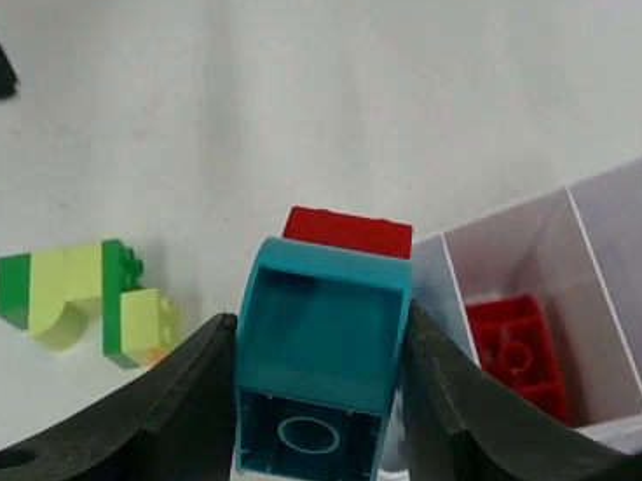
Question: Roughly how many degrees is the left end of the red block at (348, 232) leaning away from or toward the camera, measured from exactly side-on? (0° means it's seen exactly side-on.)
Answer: Away from the camera by 5°.

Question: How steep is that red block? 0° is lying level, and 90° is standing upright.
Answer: 2°.

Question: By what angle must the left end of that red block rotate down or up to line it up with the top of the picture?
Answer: Turn it down by 10°.

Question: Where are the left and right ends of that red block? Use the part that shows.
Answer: (285, 221) and (411, 243)

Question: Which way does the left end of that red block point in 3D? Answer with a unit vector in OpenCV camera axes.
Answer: x=-0.98, y=-0.17, z=0.12

